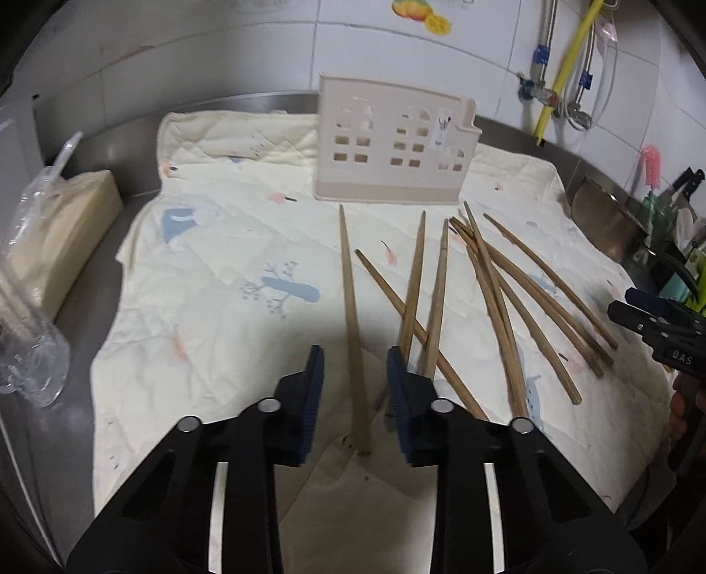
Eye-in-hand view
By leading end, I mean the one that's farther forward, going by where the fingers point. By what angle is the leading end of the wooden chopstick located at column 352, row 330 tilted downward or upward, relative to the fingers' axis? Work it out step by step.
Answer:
Ends: upper column 341, row 205; lower column 364, row 454
Axis, lower to upper (right, down, forward): x=-0.08, y=-0.73, z=0.68
Fingers: x=0.00, y=-0.27, z=0.96
Result: Up by 31 deg
